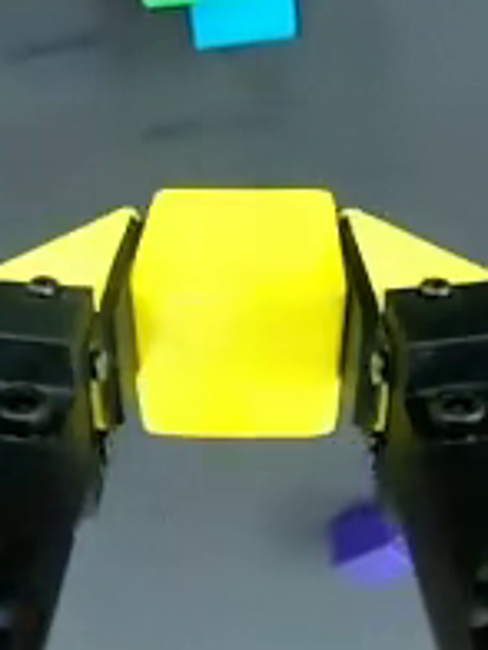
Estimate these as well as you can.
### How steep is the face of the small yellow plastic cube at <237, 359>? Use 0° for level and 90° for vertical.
5 deg

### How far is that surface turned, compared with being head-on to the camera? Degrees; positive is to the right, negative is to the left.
-6

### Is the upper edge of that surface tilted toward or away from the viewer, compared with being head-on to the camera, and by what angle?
41 deg toward

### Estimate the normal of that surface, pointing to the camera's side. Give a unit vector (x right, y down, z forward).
x=-0.07, y=0.61, z=-0.79

